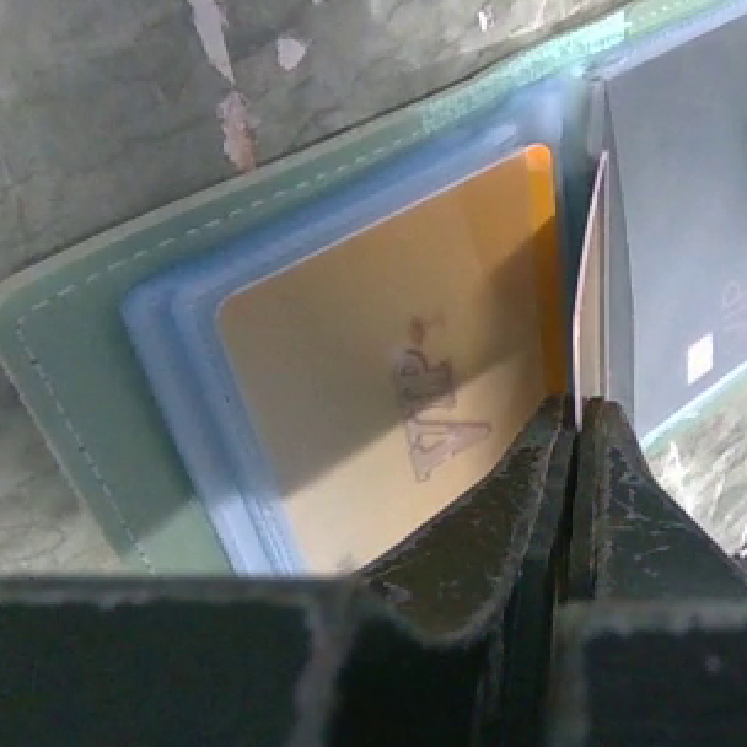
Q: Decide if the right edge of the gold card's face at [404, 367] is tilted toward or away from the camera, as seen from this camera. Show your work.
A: Normal (right, down, forward): (0.51, 0.43, -0.75)
Result: away from the camera
